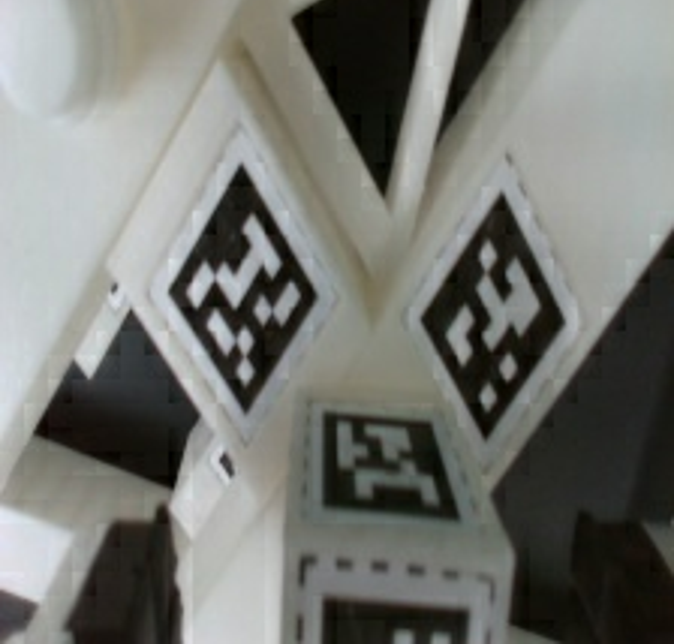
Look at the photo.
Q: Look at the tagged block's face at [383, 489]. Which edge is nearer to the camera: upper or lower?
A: Lower
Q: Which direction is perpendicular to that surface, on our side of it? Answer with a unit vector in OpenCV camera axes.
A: (0.06, -0.95, -0.29)
